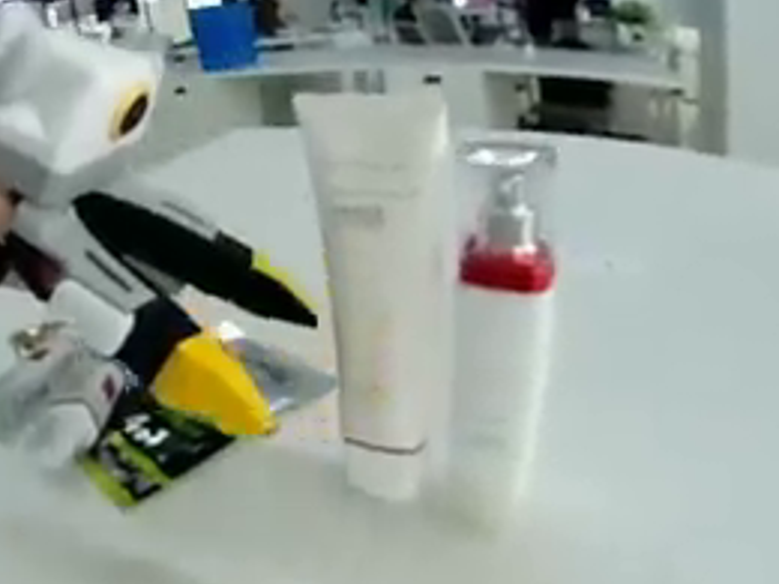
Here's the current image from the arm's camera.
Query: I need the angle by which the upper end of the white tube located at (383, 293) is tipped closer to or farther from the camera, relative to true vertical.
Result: Farther by 3°.
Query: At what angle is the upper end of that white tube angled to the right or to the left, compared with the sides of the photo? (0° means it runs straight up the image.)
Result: Left by 2°.
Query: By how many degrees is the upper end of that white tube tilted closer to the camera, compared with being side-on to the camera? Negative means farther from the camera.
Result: 25
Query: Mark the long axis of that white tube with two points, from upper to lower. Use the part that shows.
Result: (368, 89) and (383, 498)
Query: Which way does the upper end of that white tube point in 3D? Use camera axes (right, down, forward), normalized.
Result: x=-0.02, y=-0.93, z=-0.38
